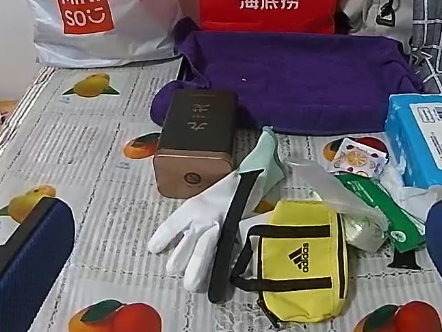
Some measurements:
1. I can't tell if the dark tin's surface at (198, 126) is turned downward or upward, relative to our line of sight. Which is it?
upward
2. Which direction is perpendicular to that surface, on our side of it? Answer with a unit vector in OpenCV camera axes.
(-0.03, -0.71, -0.70)
